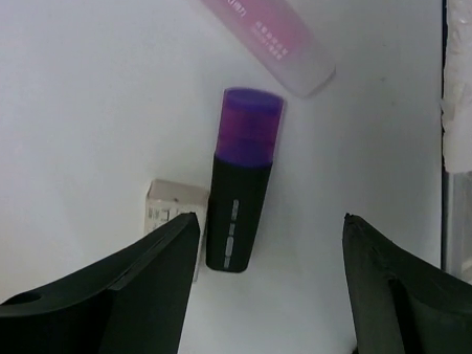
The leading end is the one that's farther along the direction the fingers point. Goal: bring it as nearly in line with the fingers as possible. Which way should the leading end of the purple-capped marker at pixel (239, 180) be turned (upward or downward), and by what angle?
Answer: turn it down by 72 degrees
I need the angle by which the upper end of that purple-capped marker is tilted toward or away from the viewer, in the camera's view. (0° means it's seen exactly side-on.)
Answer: toward by 35 degrees
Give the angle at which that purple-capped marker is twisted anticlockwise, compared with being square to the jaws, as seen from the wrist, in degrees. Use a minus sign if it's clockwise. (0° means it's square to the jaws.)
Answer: -12
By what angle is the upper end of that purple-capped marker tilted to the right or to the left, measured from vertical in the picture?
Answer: right by 9 degrees
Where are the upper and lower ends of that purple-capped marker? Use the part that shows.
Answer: (254, 89) and (224, 271)
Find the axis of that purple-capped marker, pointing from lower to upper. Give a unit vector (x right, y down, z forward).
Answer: [0.13, -0.83, -0.54]
